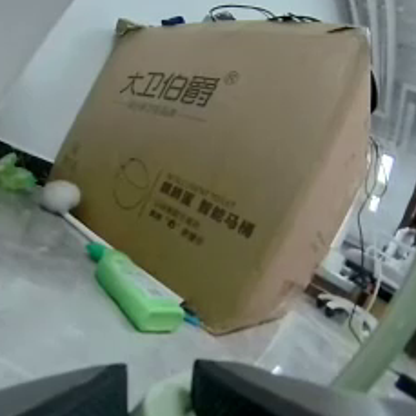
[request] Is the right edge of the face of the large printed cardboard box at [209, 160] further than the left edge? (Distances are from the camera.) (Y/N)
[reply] N
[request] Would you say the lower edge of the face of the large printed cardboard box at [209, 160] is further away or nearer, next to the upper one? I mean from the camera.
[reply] nearer
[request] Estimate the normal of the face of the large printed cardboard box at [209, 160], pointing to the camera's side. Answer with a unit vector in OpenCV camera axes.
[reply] (-0.45, -0.25, -0.86)
